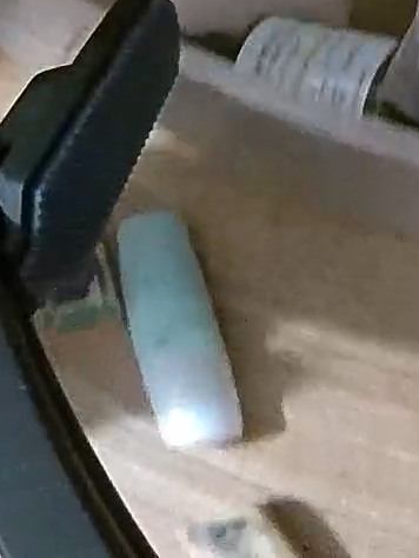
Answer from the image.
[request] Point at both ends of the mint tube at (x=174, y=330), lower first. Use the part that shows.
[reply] (x=210, y=447) and (x=146, y=210)
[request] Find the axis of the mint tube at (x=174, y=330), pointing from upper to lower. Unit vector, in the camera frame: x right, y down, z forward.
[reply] (0.21, 0.92, -0.34)
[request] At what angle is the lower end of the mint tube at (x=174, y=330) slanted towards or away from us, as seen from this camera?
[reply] 17° towards
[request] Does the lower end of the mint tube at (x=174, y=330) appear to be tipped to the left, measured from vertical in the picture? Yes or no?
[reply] No
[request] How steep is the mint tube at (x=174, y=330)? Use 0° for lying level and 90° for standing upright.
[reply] 1°
